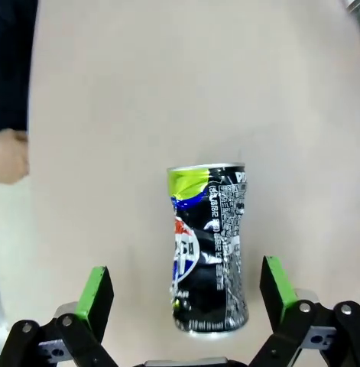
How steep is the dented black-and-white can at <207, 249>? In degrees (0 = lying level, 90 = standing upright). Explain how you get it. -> Ends: lower <207, 334>; upper <204, 164>
Axis, upper to lower (right, down, forward): x=0.05, y=1.00, z=0.00
Up: x=-0.15, y=-0.01, z=-0.99
Result: 1°
